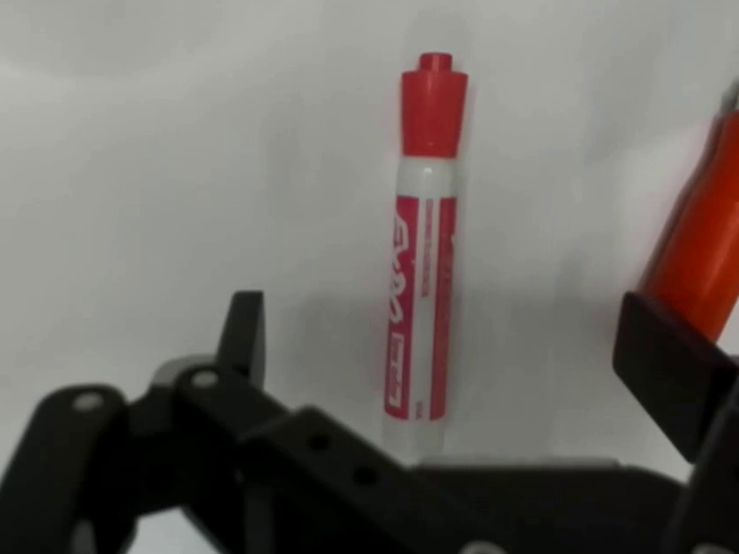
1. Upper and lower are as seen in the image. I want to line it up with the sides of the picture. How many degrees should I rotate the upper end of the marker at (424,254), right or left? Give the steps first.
Ends: upper (436,52); lower (413,457)
Result: Turn it left by 3 degrees
